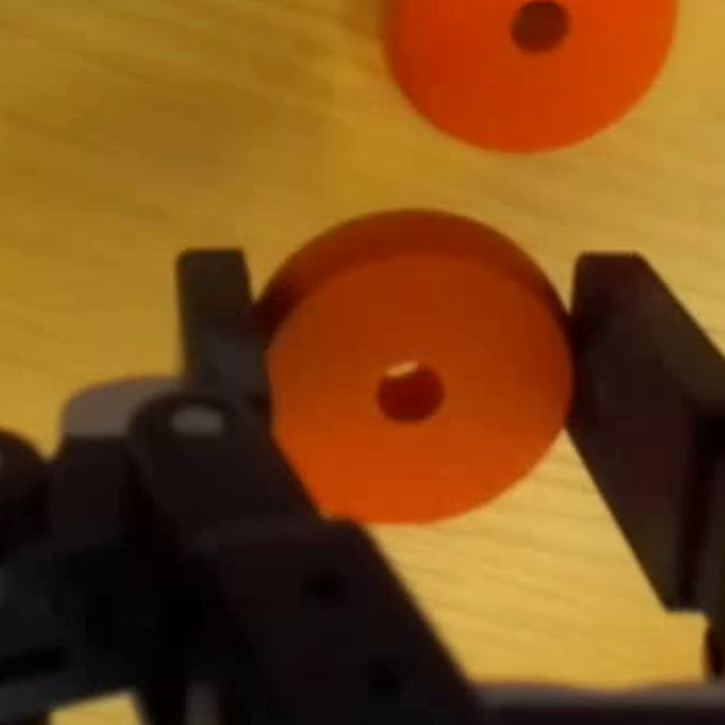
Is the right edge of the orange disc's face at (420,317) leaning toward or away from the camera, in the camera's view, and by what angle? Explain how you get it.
Normal (right, down, forward): (0.16, 0.53, -0.83)
Result: Away by 13 degrees

